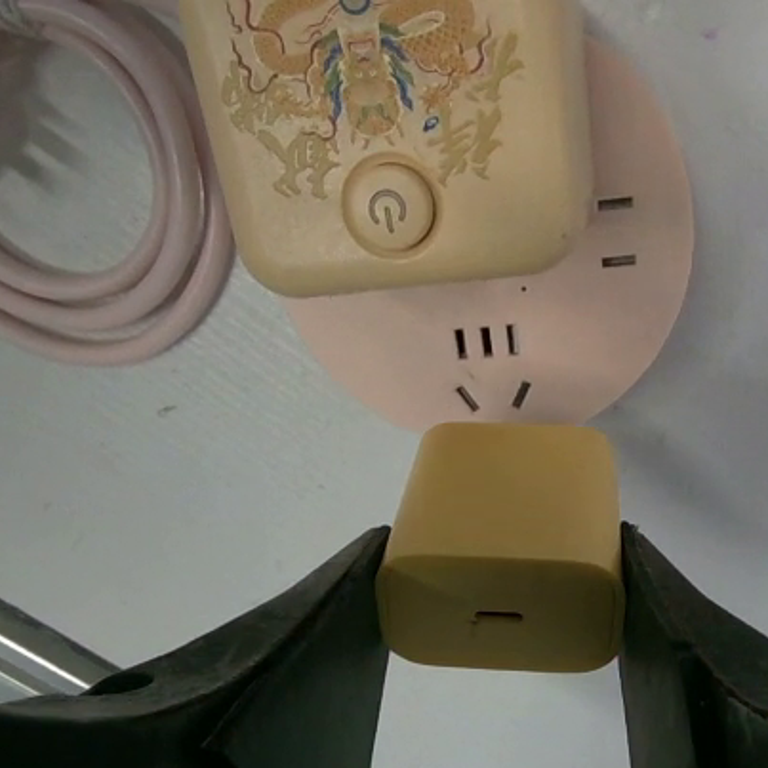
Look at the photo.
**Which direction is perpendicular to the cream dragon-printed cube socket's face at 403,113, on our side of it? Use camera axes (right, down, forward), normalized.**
x=-0.28, y=0.33, z=-0.90

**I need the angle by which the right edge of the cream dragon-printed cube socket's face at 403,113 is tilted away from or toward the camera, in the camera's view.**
toward the camera by 15°

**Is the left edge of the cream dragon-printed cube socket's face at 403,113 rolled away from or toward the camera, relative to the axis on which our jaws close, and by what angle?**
away from the camera by 6°

